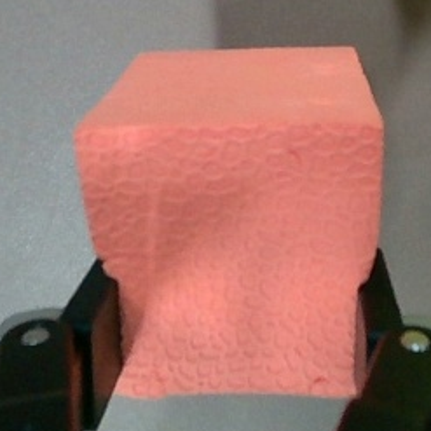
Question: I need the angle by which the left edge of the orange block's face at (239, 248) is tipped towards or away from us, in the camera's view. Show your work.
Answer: Normal (right, down, forward): [-0.10, 0.44, -0.89]
Result: 4° away

